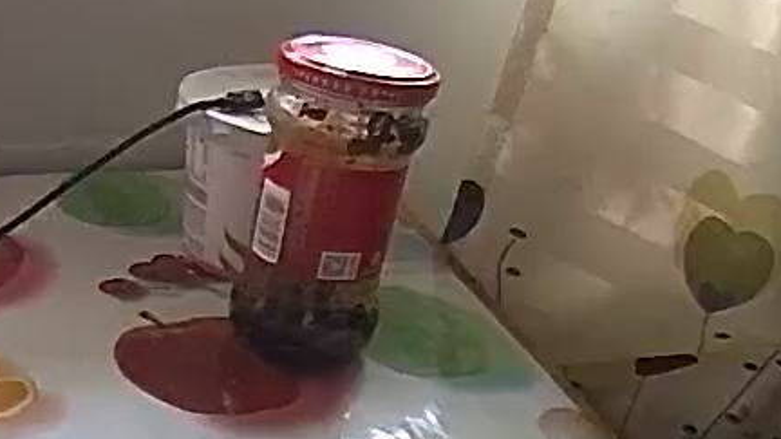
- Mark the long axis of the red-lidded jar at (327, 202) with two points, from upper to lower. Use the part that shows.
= (369, 41) and (289, 366)
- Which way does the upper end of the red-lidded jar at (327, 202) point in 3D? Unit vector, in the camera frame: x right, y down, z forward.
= x=0.24, y=-0.91, z=-0.35
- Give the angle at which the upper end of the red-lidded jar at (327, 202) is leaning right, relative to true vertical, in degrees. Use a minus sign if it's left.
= 1
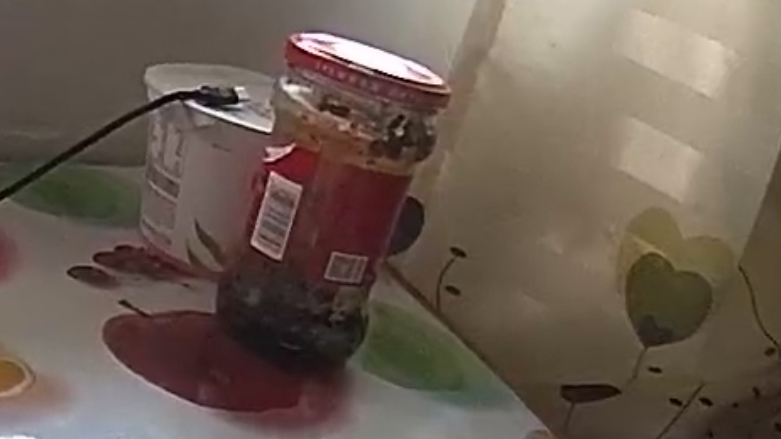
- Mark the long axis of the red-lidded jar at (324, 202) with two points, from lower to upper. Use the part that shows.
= (279, 362) and (368, 44)
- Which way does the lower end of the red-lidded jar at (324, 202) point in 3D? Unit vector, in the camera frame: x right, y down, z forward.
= x=-0.30, y=0.91, z=0.28
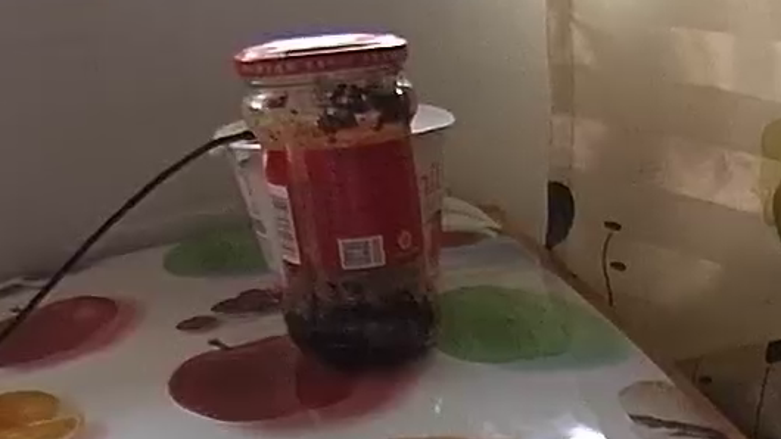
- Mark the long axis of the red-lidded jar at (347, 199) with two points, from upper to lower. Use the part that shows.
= (322, 34) and (366, 367)
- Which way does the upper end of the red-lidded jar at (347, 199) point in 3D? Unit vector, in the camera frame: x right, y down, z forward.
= x=-0.07, y=-0.96, z=-0.26
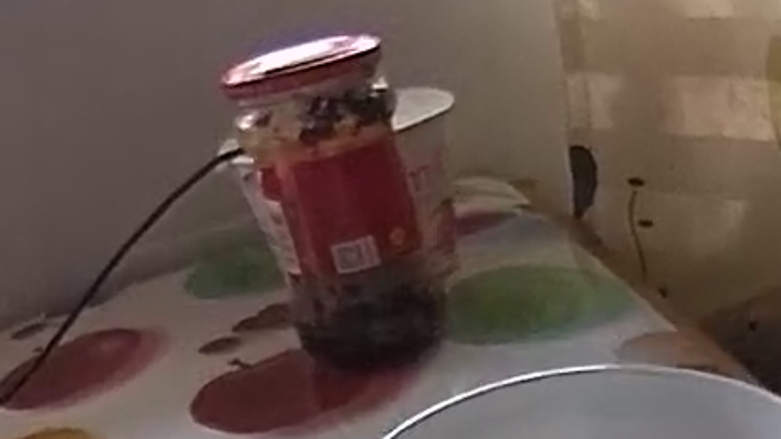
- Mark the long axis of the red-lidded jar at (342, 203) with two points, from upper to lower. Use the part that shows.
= (288, 45) and (394, 364)
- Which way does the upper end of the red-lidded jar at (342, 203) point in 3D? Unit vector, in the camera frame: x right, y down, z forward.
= x=-0.27, y=-0.92, z=-0.28
